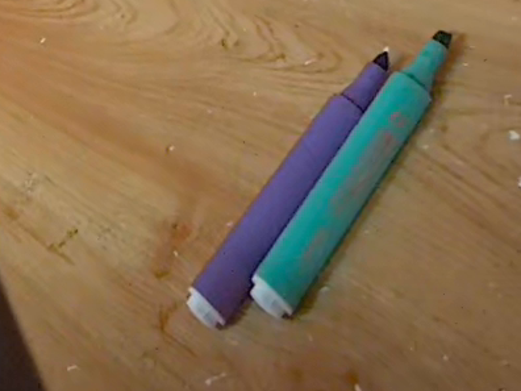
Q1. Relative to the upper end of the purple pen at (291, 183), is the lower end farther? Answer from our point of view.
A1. no

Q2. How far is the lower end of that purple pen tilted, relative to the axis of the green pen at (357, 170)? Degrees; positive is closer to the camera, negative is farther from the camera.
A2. -2

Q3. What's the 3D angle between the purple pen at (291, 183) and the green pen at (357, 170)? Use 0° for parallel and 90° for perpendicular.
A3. 2°

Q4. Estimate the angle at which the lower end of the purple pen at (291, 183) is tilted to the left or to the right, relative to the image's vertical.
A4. 35° to the left

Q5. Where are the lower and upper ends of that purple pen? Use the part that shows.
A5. (197, 316) and (383, 53)

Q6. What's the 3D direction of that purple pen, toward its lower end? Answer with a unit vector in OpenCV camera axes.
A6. (-0.61, 0.77, -0.17)

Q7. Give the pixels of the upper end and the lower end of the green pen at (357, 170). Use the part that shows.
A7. (448, 31) and (264, 310)

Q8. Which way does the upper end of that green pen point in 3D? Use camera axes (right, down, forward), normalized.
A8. (0.60, -0.77, 0.21)

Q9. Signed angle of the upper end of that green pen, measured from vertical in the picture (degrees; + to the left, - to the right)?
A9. -33

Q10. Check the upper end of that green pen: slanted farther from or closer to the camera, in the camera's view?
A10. farther from the camera

